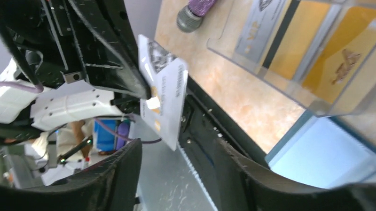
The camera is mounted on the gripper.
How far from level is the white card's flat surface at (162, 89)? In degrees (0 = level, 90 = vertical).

25°.

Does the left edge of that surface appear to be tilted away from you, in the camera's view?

Yes.

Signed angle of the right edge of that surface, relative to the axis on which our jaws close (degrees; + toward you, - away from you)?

48

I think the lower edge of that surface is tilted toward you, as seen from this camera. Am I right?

No.

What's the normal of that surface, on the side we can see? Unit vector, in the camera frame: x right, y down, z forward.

[-0.73, 0.37, -0.58]

